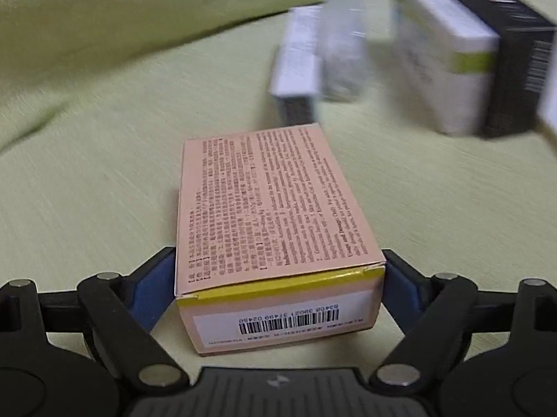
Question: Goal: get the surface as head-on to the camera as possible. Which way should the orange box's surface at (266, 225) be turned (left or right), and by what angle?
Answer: Turn it right by 8°

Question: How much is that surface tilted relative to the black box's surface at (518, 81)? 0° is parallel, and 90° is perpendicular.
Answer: 85°

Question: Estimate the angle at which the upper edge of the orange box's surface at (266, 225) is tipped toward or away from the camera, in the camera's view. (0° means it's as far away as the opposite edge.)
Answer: Away by 46°

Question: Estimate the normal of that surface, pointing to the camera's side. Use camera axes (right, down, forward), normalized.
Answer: x=-0.08, y=-0.74, z=-0.67

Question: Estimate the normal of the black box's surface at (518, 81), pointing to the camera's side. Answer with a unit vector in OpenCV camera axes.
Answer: x=0.08, y=0.72, z=-0.69

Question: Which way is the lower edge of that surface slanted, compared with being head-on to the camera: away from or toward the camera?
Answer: Away

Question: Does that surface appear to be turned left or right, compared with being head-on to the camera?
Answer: Right

